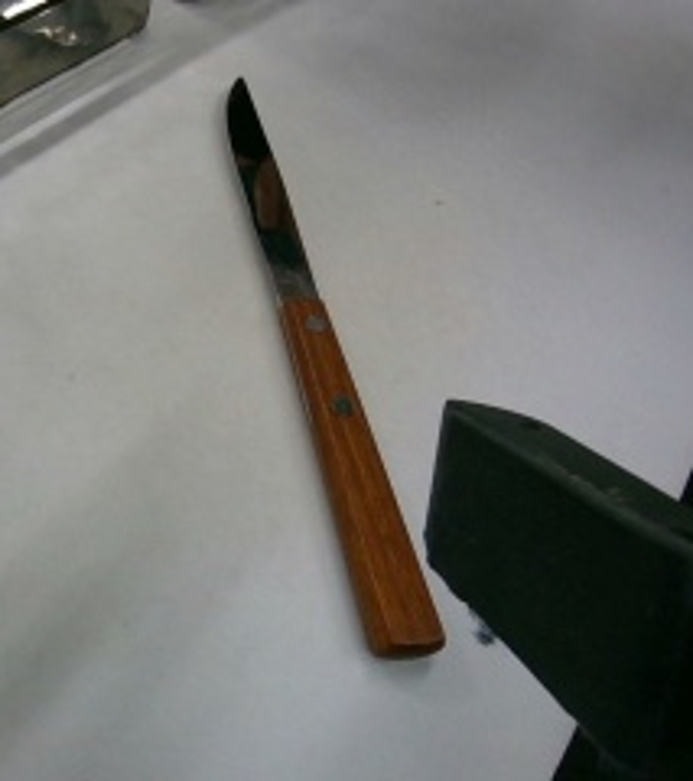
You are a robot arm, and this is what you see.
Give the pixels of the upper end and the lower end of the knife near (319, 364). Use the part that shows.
(229, 84) and (411, 656)

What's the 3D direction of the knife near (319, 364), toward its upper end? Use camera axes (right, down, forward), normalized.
[-0.26, -0.83, 0.50]

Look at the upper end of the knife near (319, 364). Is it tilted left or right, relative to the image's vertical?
left

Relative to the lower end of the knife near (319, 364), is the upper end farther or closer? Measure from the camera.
farther

